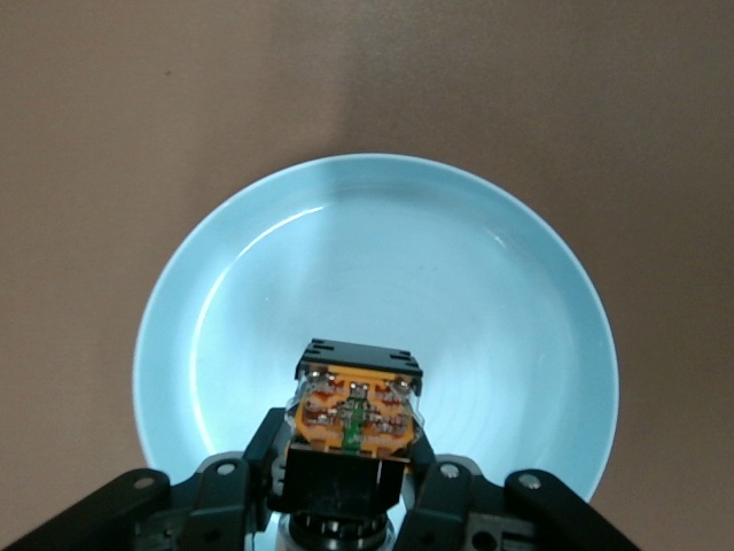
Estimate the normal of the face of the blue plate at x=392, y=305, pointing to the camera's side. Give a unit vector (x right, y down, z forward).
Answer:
[-0.04, 0.15, -0.99]
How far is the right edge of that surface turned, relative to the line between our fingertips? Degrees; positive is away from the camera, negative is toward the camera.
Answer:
-2
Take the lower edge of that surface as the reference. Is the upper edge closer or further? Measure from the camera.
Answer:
Closer
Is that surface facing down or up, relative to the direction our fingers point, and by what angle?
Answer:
Down by 4 degrees
